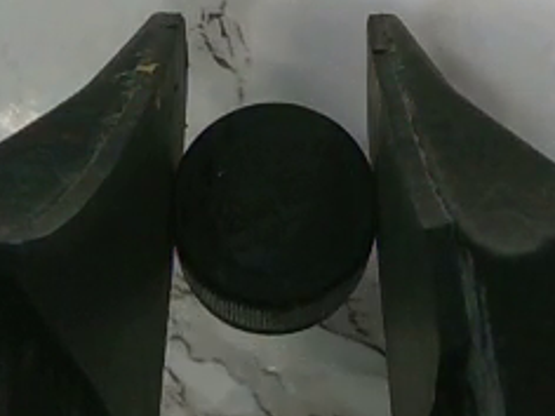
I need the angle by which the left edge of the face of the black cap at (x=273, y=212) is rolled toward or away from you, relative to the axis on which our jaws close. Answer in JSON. {"direction": "toward", "degrees": 5}
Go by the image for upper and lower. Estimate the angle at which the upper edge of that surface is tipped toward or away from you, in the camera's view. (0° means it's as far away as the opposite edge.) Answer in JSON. {"direction": "away", "degrees": 13}
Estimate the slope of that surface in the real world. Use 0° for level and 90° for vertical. 30 deg
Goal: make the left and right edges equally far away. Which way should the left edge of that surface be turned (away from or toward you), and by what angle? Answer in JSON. {"turn": "away", "degrees": 2}
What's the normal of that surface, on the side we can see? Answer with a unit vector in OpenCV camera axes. [0.04, -0.24, -0.97]
